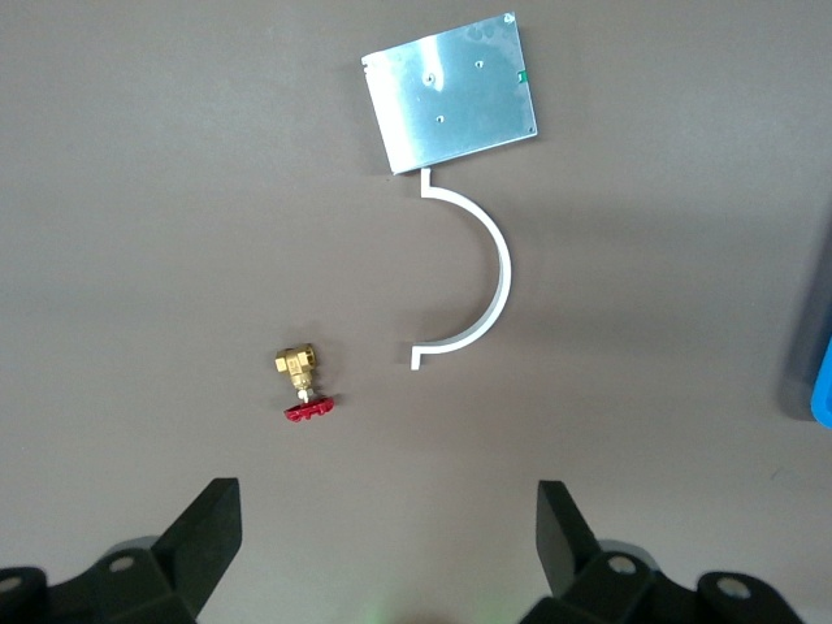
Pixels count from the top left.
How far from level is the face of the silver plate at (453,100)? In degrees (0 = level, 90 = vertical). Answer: 0°
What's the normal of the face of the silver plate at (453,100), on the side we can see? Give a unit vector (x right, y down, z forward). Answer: x=-0.02, y=0.29, z=-0.96
